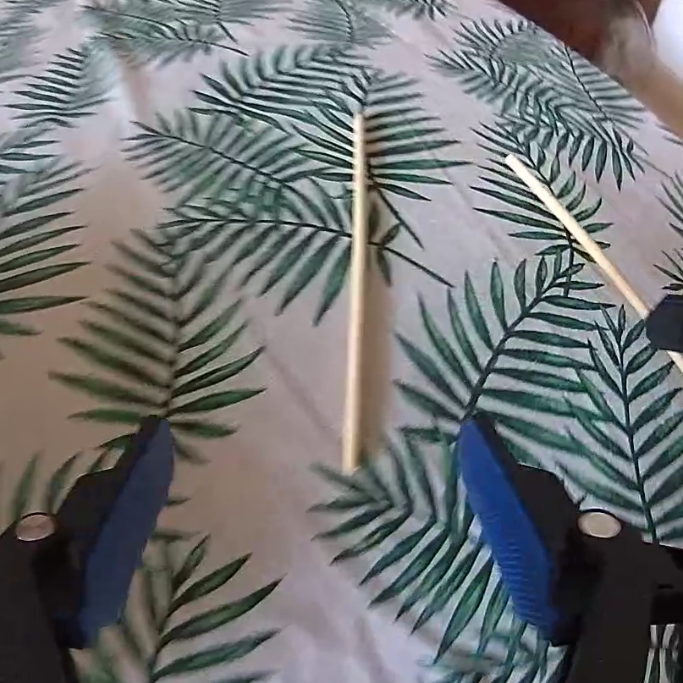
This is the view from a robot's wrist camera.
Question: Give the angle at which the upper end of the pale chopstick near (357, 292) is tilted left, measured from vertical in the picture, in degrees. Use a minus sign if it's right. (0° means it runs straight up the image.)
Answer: -2

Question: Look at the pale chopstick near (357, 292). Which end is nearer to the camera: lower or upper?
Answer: The lower end.

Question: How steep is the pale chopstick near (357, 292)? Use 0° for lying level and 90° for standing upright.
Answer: 0 degrees.

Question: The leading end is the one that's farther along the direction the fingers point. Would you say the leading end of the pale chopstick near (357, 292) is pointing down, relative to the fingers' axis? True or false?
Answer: False.

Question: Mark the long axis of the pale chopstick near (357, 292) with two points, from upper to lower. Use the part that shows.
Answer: (360, 112) and (350, 473)

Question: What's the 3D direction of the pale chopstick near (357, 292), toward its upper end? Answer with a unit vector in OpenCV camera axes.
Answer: [0.04, -0.86, 0.51]

